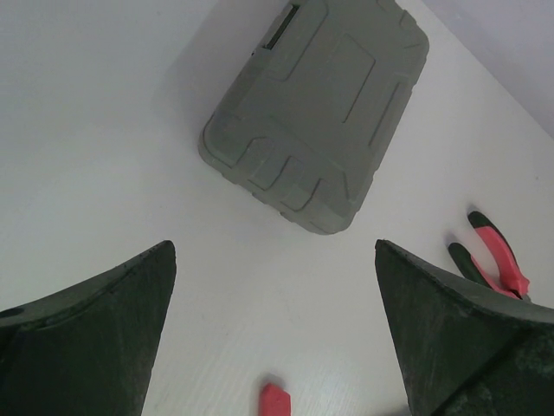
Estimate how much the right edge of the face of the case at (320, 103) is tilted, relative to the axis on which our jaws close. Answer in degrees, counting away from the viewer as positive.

24

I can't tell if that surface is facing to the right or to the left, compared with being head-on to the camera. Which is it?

right

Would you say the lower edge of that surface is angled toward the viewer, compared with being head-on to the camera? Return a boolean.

true

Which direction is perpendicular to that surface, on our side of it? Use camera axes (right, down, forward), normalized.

[0.40, -0.09, -0.91]

